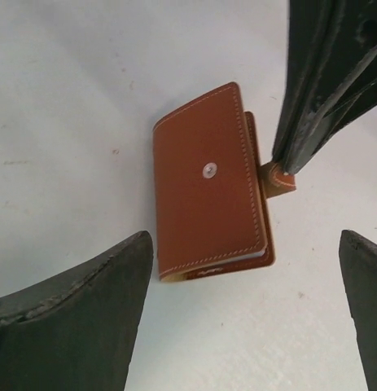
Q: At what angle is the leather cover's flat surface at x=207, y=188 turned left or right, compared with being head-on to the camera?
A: 38 degrees left
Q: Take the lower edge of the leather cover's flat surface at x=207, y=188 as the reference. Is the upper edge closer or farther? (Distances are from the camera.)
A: Farther
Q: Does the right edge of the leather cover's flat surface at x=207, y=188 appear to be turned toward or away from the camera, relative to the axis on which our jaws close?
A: Toward
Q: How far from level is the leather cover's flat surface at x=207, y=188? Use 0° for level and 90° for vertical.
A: 51 degrees
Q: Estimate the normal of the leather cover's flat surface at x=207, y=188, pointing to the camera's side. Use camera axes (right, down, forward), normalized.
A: (-0.63, -0.25, -0.73)
